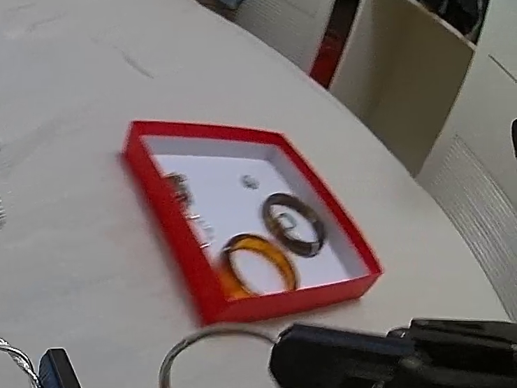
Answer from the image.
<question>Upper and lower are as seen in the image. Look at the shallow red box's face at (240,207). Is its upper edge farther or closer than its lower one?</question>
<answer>Farther</answer>
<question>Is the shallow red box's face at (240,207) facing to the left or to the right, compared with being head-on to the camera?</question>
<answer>Right</answer>
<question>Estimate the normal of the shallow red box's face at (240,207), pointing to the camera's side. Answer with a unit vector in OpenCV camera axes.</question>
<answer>[0.44, -0.74, -0.50]</answer>
